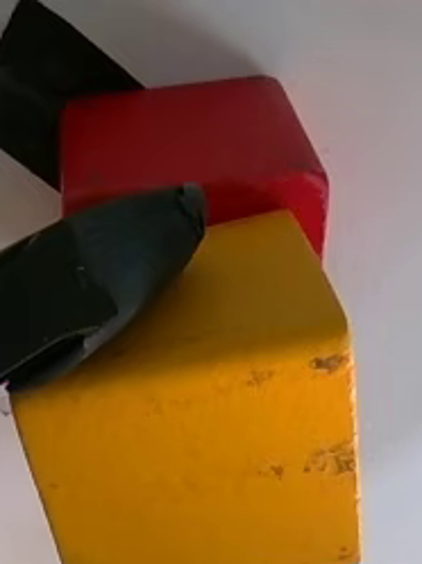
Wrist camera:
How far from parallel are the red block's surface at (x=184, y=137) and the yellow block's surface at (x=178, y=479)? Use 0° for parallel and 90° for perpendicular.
85 deg
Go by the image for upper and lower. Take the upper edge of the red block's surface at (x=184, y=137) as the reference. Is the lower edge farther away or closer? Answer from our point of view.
Closer
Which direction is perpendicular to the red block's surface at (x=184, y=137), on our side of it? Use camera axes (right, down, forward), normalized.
[-0.02, -0.87, -0.49]
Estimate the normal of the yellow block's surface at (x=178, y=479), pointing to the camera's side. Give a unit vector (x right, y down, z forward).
[0.13, 0.40, -0.91]
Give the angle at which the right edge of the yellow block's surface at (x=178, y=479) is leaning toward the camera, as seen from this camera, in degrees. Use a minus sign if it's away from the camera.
-7
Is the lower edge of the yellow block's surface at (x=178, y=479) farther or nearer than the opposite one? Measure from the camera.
Farther
